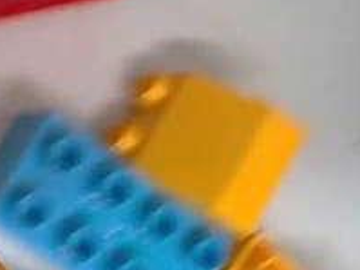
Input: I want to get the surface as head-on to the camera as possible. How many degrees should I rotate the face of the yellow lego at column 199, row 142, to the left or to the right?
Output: turn it 7° right
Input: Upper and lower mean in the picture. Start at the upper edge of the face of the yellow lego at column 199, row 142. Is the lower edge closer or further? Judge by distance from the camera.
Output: closer
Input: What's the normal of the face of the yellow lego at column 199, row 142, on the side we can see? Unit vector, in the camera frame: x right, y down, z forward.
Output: [-0.13, -0.35, -0.93]
